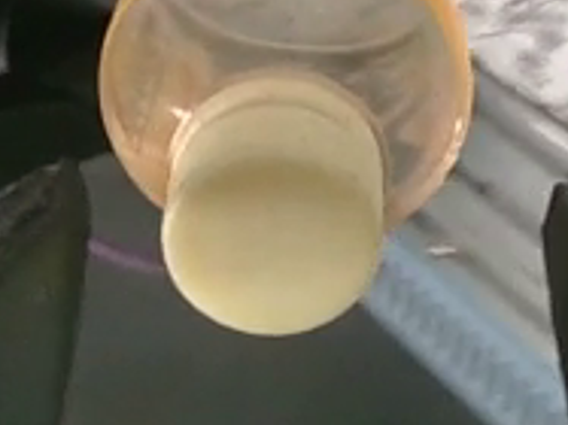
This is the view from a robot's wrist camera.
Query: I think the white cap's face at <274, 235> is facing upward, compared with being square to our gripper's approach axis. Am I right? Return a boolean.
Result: true
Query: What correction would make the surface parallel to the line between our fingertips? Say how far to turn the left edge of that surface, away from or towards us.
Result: 0 deg
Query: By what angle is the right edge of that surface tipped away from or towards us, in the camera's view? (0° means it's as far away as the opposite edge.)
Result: 2 deg towards
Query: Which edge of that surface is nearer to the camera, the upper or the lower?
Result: upper
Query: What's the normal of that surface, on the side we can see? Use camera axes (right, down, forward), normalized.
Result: [-0.03, 0.37, -0.93]
